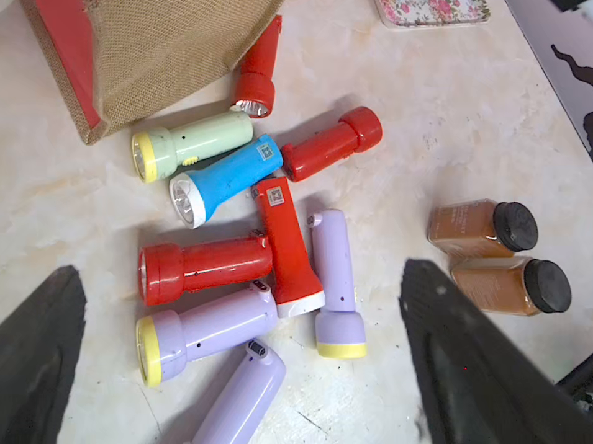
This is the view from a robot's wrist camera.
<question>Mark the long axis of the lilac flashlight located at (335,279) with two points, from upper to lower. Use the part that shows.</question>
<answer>(329,209) and (342,358)</answer>
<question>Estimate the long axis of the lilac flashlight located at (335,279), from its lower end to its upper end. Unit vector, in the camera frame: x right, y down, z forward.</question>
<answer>[-0.04, -0.98, 0.17]</answer>
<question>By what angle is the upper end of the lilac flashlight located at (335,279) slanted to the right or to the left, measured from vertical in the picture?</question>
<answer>left by 5 degrees</answer>
